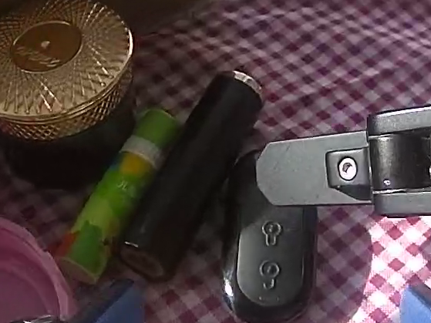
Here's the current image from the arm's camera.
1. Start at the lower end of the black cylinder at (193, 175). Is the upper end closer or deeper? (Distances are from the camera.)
Deeper
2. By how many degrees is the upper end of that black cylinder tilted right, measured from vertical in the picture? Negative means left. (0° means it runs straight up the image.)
29
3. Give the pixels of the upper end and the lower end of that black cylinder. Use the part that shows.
(248, 77) and (139, 274)
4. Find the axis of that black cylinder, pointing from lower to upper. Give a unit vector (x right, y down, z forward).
(0.41, -0.75, 0.51)
